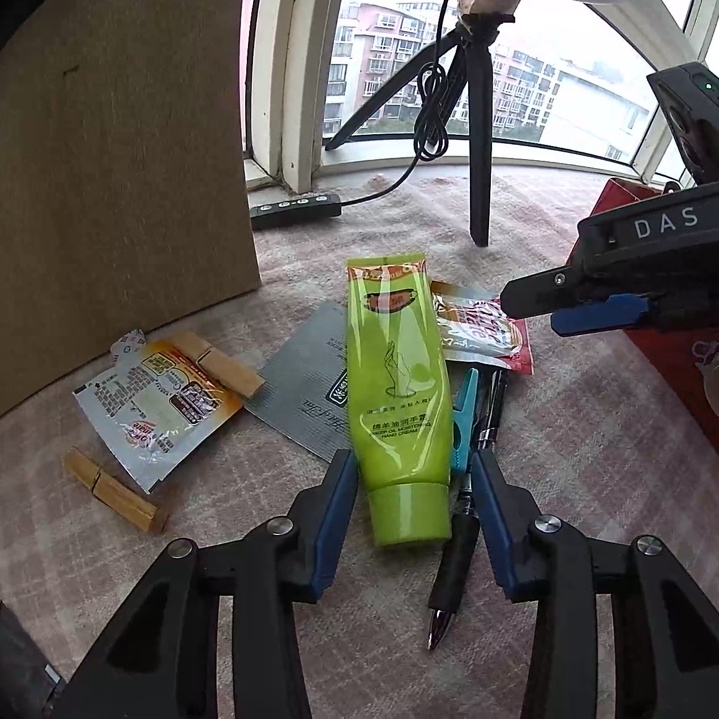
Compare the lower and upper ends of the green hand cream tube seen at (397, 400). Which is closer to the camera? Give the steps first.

Ends: lower (414, 544); upper (383, 255)
Axis, upper to lower (right, down, forward): (0.01, 0.74, -0.67)
Result: the lower end

